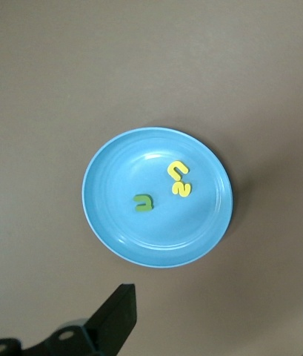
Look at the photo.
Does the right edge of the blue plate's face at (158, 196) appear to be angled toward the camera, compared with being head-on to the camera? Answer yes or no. yes
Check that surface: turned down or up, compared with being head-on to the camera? down
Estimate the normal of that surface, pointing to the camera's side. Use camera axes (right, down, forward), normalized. [-0.23, 0.24, -0.94]
